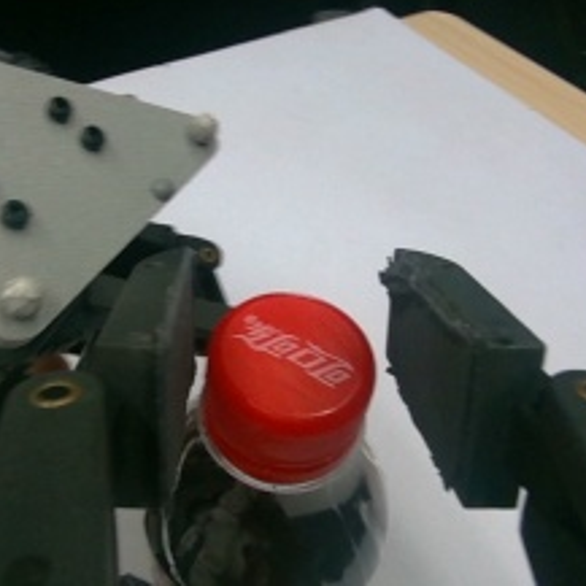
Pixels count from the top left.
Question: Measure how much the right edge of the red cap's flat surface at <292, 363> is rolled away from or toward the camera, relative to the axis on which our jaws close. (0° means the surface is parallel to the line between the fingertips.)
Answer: Away from the camera by 4°.

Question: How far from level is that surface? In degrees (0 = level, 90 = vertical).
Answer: 4°.

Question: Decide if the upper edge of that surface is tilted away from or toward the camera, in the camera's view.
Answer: Away from the camera.

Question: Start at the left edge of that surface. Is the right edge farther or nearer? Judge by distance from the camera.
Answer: Farther.

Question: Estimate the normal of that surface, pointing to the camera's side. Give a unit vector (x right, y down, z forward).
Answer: [0.14, -0.66, -0.74]

